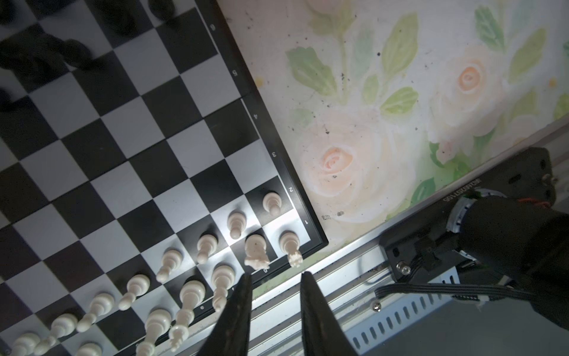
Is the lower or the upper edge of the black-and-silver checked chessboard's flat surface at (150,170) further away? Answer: lower
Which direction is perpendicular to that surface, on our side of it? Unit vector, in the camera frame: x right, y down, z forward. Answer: x=0.16, y=0.20, z=-0.97
